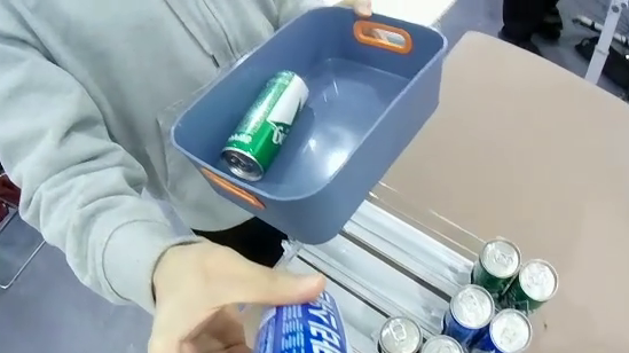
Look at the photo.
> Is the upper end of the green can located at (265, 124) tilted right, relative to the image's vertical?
yes
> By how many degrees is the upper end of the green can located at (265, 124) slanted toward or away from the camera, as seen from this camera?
32 degrees away
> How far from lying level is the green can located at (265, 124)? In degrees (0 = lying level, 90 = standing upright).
1 degree
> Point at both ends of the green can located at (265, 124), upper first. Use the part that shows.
(296, 74) and (236, 175)
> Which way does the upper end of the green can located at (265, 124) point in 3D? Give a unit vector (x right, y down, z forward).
(0.38, -0.80, 0.47)
